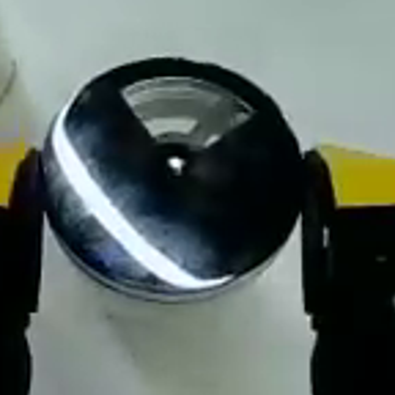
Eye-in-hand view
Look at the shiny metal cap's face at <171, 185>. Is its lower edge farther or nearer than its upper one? Nearer.
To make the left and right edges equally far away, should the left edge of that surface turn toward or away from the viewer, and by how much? 0 degrees.
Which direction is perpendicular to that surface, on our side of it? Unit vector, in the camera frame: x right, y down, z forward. (0.03, -0.21, -0.98)
